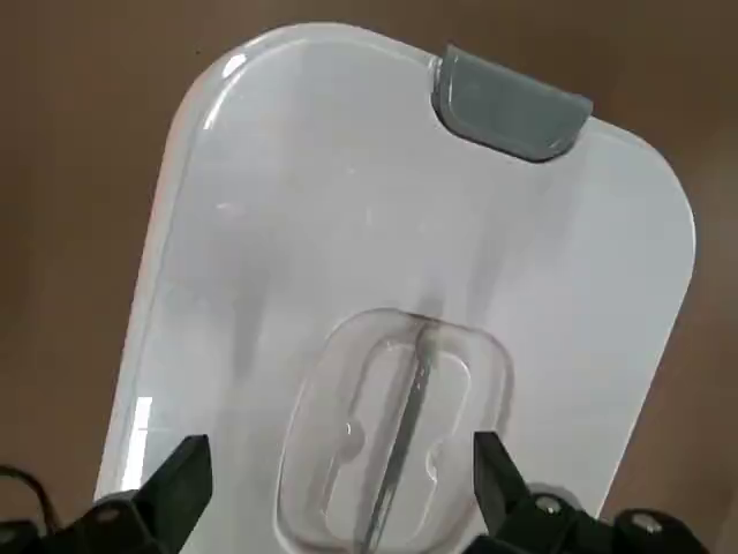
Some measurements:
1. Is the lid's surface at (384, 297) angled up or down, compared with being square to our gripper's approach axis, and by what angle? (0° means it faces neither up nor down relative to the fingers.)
Down by 5°
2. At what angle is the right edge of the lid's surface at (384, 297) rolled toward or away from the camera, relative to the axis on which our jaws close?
Away by 9°
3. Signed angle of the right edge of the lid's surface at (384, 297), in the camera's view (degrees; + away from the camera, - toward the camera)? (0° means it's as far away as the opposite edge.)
11
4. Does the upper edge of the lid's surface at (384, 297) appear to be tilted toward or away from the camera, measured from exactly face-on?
Toward
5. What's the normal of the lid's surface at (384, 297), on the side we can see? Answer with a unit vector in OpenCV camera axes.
(0.15, 0.19, -0.97)
